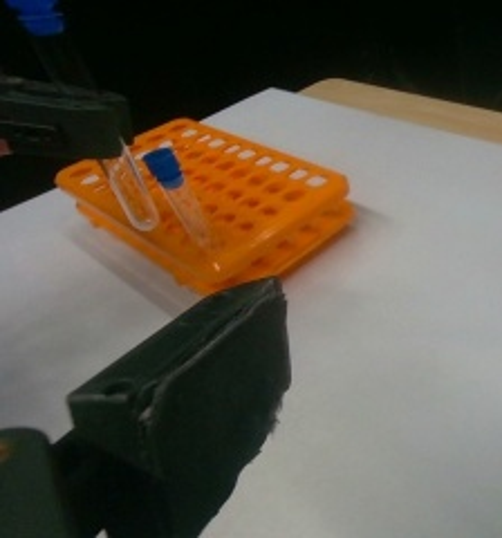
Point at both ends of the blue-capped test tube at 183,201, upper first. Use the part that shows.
154,150 and 210,250
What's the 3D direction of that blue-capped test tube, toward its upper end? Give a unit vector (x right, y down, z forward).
[-0.30, -0.67, -0.68]
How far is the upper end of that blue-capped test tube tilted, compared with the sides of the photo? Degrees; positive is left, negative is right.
29
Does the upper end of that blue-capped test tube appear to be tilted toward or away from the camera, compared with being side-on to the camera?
toward
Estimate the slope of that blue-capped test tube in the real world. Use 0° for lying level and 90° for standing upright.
83 deg
